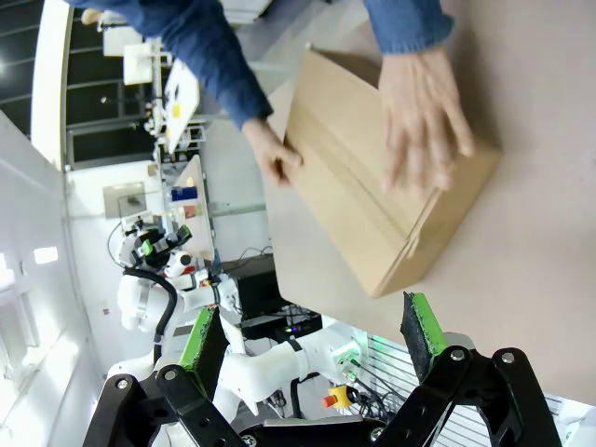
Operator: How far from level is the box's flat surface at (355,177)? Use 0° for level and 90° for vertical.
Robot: 1 degree.
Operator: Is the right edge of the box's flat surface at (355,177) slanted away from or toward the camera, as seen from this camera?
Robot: Toward the camera.
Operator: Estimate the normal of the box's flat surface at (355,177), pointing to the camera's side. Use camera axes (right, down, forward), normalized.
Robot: x=-0.88, y=0.15, z=-0.45
